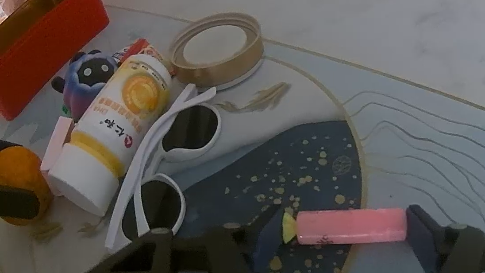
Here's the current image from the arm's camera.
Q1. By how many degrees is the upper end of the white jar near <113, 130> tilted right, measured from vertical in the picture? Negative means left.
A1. 30

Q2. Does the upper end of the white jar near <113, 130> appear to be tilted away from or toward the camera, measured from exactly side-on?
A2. Away.

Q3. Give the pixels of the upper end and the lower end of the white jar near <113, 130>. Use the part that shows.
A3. <158, 60> and <75, 204>

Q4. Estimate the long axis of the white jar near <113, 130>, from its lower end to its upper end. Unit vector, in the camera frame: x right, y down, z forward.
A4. [0.32, -0.79, 0.52]

